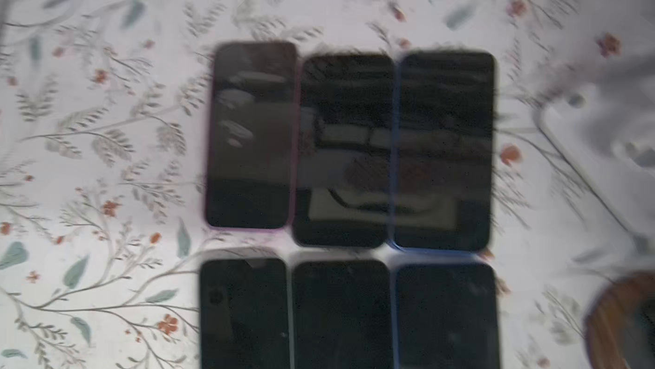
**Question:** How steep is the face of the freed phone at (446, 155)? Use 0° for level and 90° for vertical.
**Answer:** 0 deg

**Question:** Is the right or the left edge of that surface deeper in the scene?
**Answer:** right

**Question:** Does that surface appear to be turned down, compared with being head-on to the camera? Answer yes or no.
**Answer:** no

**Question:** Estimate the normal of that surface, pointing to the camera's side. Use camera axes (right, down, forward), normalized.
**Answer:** [0.29, -0.33, -0.90]

